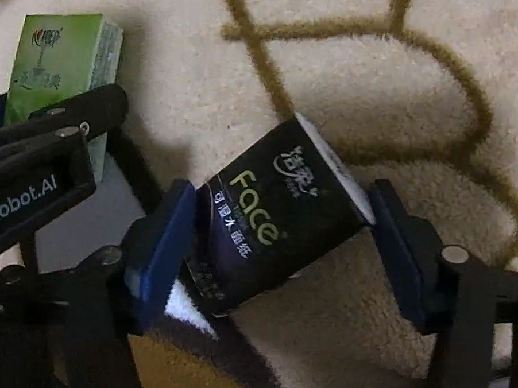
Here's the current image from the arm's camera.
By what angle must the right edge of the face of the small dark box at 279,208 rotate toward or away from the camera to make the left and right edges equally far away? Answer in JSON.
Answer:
{"turn": "away", "degrees": 23}
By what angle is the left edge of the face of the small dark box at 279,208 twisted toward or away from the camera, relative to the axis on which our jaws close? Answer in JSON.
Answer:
{"direction": "away", "degrees": 23}
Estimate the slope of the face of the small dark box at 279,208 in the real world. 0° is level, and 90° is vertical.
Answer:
14°
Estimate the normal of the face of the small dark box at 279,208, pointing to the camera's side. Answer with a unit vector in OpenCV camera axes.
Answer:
[-0.44, -0.03, -0.90]
